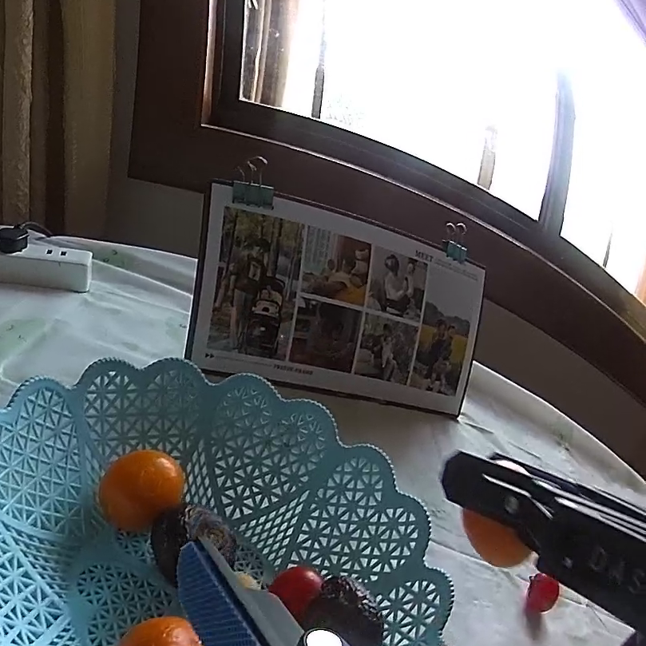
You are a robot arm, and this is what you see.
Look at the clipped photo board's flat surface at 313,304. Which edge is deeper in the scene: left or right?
Right
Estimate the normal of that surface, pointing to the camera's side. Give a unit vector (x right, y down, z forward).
(0.45, 0.15, -0.88)
